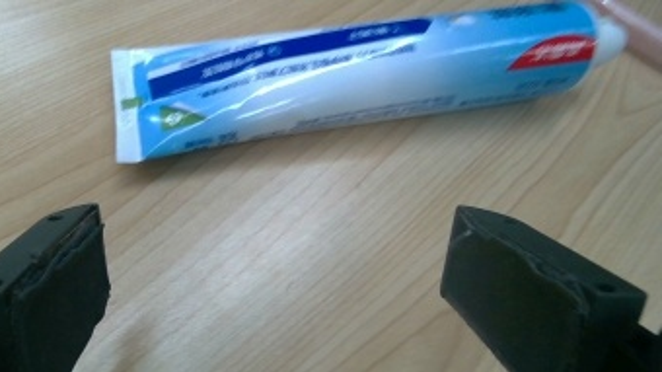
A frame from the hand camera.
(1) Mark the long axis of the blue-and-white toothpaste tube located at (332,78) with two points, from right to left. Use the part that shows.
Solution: (626,35) and (106,112)
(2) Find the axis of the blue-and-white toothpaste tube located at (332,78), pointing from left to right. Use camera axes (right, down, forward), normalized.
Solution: [0.95, -0.15, 0.27]
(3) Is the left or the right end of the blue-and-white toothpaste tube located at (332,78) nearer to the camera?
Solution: Left
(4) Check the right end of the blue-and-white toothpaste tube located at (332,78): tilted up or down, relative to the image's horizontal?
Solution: Up
